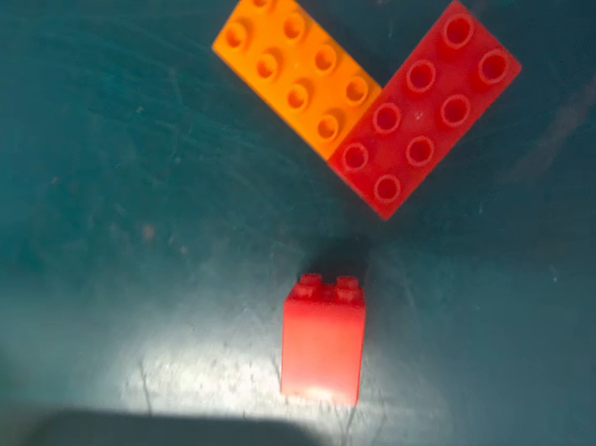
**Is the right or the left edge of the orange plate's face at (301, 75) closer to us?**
Right.

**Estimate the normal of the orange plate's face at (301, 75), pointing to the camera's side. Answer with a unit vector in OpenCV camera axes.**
(-0.17, 0.11, -0.98)

